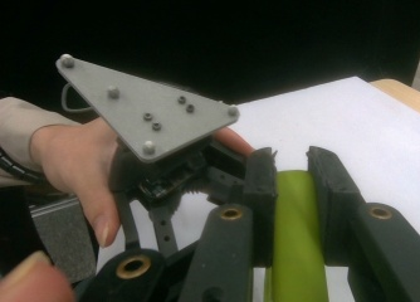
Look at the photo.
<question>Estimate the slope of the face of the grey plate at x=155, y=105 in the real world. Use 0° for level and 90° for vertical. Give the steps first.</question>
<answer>Normal (right, down, forward): (0.14, -0.49, -0.86)
Up: (-0.18, -0.78, -0.59)
Result: 30°</answer>
